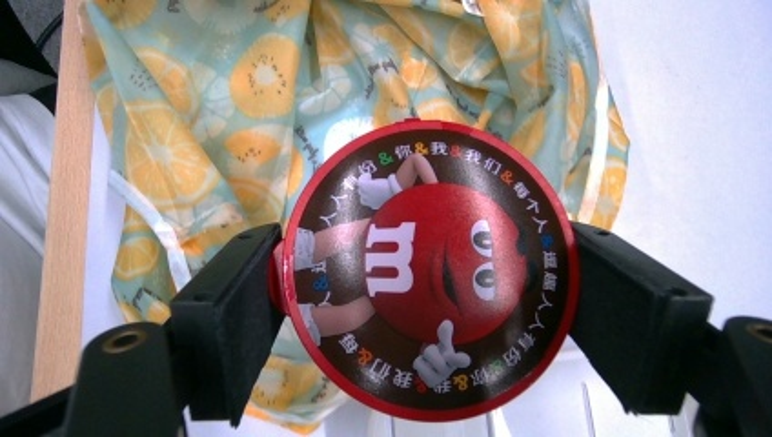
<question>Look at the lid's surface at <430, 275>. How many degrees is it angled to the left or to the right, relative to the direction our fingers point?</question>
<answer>2° to the right</answer>
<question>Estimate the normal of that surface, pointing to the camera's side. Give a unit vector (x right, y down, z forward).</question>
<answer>[0.04, -0.05, -1.00]</answer>
